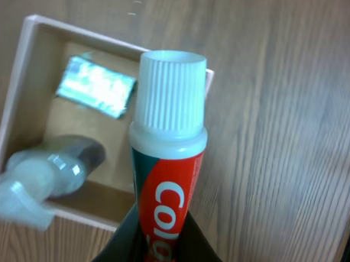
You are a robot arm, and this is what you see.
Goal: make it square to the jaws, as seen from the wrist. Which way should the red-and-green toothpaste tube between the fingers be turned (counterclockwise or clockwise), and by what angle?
Turn it 4 degrees counterclockwise.
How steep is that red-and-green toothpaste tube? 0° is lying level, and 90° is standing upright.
6 degrees.
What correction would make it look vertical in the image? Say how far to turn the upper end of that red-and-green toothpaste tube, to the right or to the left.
Turn it 6 degrees to the left.
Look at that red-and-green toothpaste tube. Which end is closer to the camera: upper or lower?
The upper end.
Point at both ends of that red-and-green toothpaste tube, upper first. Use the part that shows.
x=177, y=51 and x=156, y=261
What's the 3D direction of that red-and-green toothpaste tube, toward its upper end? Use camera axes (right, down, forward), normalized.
(0.10, -0.96, -0.25)
